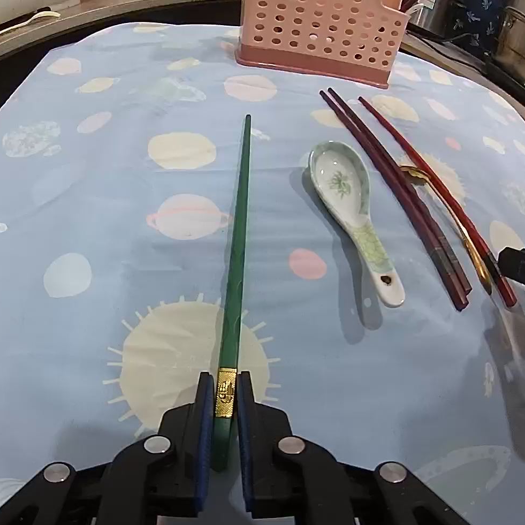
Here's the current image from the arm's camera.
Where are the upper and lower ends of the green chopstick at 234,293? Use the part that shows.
248,115 and 218,471
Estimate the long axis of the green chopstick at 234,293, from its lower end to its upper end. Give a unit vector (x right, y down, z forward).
(0.02, -0.78, 0.62)
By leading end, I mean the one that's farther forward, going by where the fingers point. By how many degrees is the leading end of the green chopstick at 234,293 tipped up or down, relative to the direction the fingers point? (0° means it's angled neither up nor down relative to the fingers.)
42° up
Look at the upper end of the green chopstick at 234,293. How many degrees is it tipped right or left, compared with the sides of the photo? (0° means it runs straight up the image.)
5° right
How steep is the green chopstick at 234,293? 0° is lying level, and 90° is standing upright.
2°
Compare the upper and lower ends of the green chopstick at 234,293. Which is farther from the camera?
the upper end
